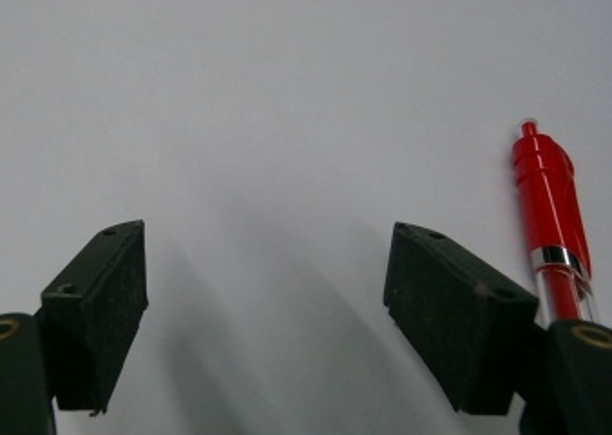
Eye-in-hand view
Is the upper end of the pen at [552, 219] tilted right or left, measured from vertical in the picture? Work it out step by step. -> Ends: upper [532, 118]; lower [573, 326]
Result: left
